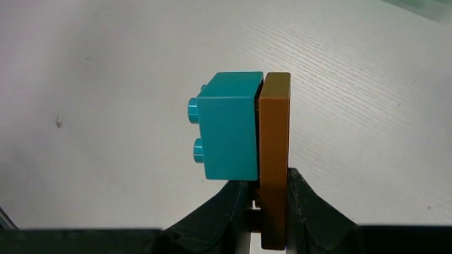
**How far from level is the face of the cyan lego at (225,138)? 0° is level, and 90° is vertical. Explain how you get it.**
Normal (right, down, forward): [-0.23, 0.38, -0.90]
Up: [-0.44, -0.21, -0.87]
Result: 37°

